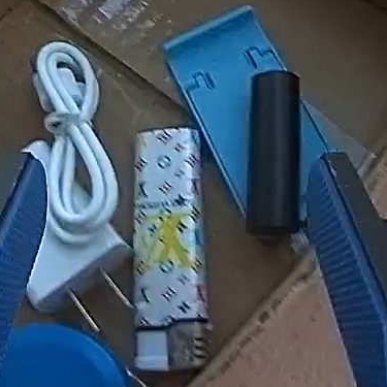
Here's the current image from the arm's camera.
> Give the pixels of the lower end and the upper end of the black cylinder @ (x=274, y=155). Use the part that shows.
(x=271, y=240) and (x=276, y=69)
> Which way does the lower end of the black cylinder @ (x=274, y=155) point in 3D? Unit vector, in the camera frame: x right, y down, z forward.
[-0.06, 0.99, -0.15]
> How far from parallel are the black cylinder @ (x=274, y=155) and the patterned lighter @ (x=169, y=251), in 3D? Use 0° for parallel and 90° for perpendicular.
8°
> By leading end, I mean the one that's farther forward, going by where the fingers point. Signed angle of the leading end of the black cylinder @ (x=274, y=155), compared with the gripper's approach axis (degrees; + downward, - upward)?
-49
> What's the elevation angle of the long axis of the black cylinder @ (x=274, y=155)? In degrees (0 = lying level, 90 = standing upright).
6°
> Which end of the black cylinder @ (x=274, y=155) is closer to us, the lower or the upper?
lower
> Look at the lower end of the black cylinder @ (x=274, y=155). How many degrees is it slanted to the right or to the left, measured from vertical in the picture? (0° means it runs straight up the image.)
2° left
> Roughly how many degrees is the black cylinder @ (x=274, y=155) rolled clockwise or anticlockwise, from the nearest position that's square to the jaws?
5° clockwise
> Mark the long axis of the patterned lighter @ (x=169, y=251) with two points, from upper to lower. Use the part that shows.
(x=167, y=128) and (x=172, y=372)
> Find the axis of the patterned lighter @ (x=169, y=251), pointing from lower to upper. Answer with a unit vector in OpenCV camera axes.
[-0.03, -0.97, 0.25]
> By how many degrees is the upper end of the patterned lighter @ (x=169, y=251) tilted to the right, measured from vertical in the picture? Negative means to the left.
-1
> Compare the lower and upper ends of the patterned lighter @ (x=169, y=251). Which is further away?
upper
